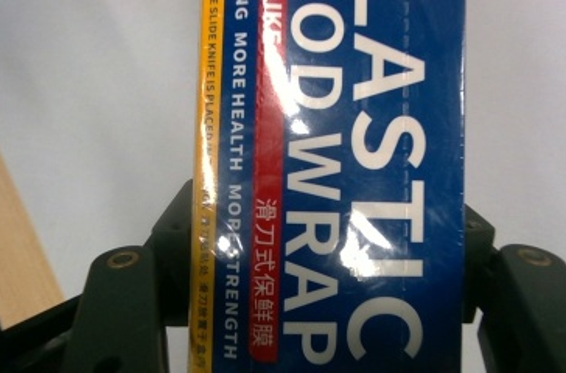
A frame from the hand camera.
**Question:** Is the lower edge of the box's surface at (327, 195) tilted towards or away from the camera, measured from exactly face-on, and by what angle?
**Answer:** 0 deg.

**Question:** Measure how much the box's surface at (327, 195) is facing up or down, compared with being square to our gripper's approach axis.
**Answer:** Up by 19 deg.

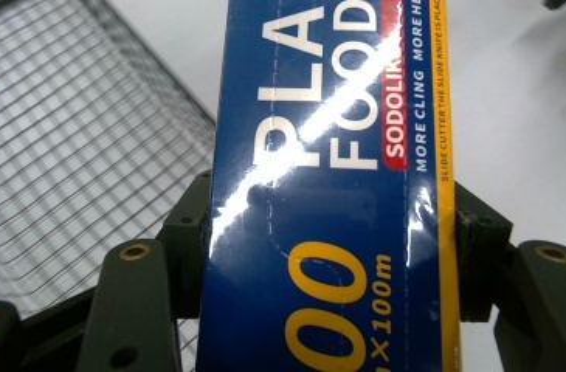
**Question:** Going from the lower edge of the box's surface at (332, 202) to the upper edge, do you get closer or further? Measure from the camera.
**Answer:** Further.

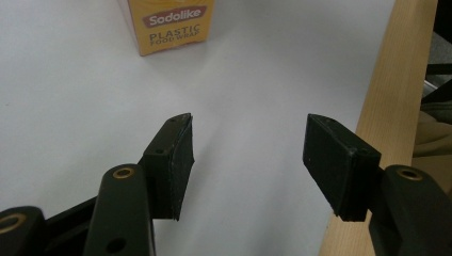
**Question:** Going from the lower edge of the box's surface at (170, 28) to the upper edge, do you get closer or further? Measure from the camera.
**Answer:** Closer.

